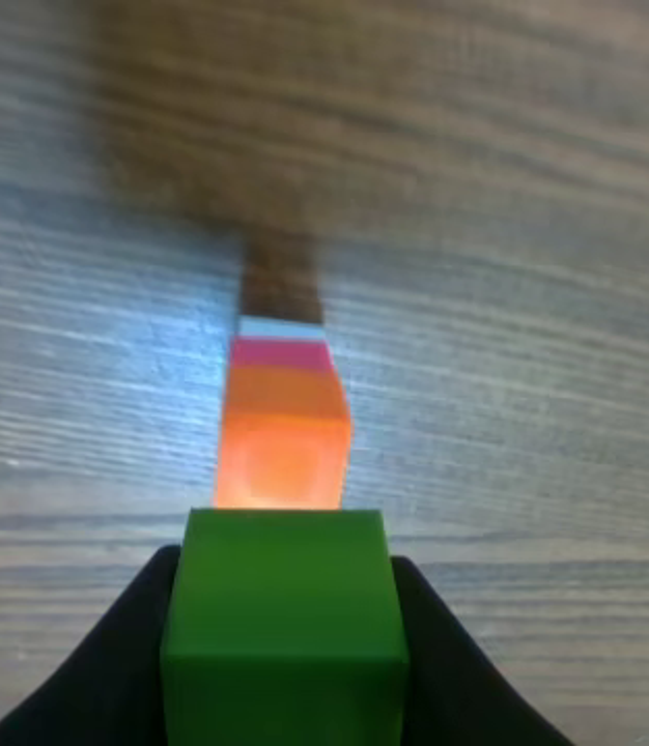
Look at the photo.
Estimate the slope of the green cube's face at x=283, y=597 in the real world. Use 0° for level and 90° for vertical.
80°
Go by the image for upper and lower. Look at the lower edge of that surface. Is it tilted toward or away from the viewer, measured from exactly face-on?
Toward the viewer
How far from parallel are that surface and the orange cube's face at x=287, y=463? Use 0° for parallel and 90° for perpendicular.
73°
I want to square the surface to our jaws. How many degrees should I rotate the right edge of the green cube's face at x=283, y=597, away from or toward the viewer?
Turn it toward the viewer by 6°
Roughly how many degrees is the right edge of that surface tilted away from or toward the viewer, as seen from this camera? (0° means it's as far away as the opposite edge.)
Away from the viewer by 5°
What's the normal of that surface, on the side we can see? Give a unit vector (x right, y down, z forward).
(0.09, -0.85, -0.51)
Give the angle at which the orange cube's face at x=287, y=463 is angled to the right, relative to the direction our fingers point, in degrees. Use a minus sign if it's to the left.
4
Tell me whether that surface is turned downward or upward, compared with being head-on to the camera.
Downward
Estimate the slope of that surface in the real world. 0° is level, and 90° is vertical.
8°
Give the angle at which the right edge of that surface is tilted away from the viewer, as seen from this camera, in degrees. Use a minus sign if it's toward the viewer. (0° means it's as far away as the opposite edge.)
0
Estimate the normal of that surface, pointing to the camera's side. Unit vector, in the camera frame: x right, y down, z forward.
(0.05, 0.25, -0.97)
